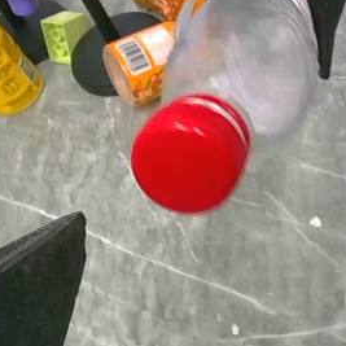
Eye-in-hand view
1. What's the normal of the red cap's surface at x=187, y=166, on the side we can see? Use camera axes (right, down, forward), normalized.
[-0.25, 0.49, -0.83]
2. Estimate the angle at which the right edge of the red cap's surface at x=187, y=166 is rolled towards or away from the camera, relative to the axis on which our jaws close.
6° towards.
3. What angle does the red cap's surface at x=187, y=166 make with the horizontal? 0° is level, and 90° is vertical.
61°.
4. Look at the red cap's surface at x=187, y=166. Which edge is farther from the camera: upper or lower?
Lower.
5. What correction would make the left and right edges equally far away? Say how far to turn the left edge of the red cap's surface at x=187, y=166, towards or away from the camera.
Turn it 15° towards the camera.
